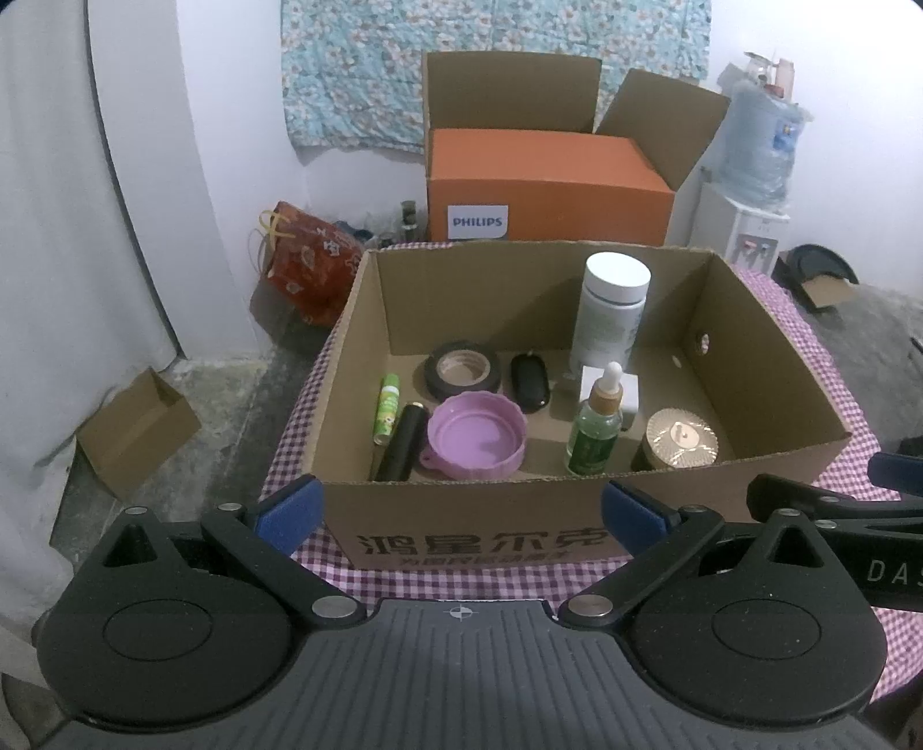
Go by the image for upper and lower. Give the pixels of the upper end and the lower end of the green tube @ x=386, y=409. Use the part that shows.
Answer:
x=393, y=373 and x=380, y=446
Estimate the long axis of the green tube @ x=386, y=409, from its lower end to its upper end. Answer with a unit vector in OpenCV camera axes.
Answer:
x=0.02, y=-0.69, z=0.73
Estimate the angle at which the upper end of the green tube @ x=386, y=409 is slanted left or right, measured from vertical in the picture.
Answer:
right by 10°
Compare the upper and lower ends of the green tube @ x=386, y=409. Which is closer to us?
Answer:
the lower end
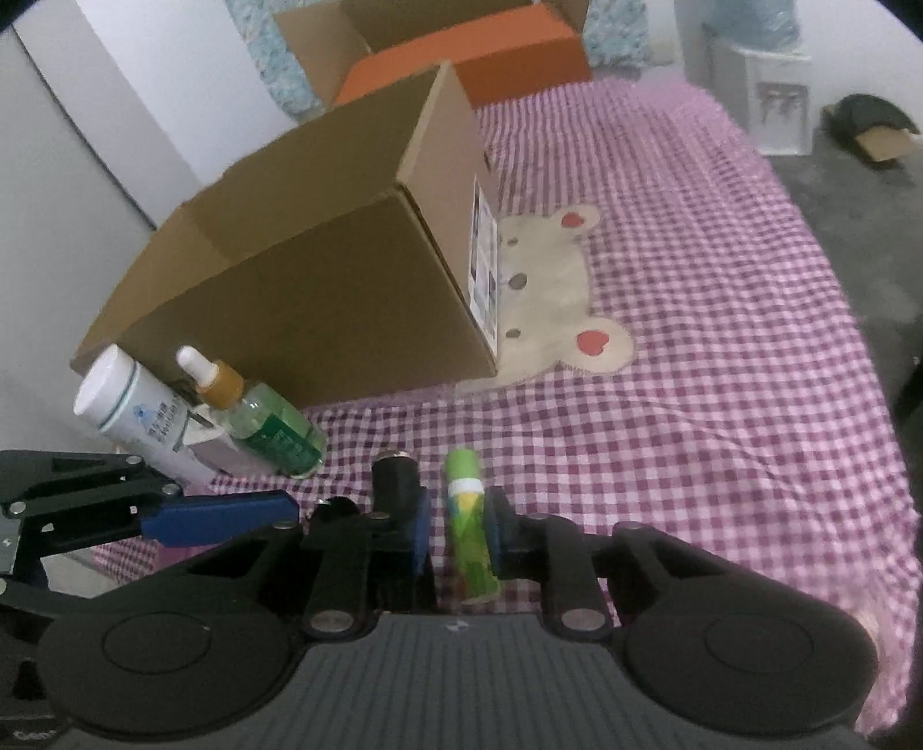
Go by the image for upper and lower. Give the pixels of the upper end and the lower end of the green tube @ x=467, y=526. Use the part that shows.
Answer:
x=459, y=449 and x=475, y=603
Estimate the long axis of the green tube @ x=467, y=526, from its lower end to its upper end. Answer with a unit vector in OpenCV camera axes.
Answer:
x=-0.09, y=-0.75, z=0.65
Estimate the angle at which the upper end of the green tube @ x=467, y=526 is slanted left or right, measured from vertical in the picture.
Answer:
left by 6°
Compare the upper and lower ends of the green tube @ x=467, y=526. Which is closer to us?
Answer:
the lower end
